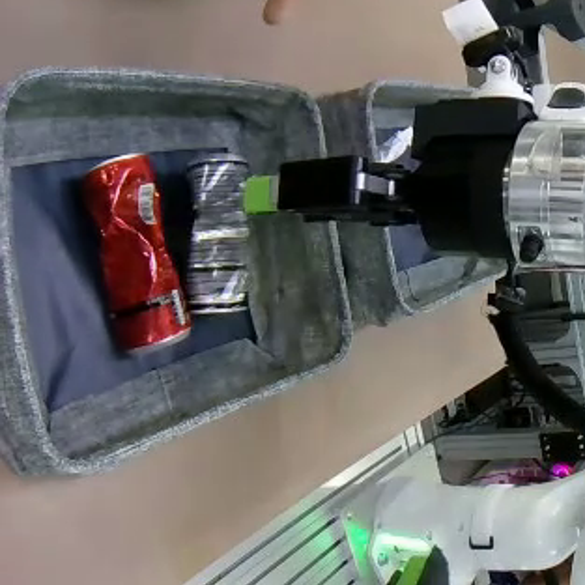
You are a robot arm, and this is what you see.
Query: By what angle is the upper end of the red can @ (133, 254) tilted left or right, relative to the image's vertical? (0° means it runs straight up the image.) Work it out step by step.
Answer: Ends: upper (115, 158); lower (157, 348)
Result: 12° left
